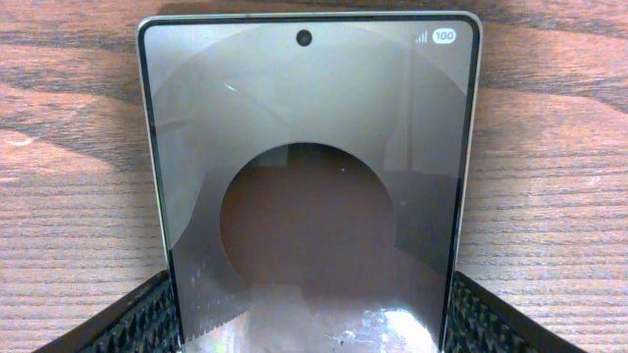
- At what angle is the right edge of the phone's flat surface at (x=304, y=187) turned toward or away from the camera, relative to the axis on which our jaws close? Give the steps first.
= Normal (right, down, forward): x=-0.01, y=0.27, z=-0.96
Line between the fingertips: x=1.00, y=0.01, z=-0.01
Result: 0 degrees
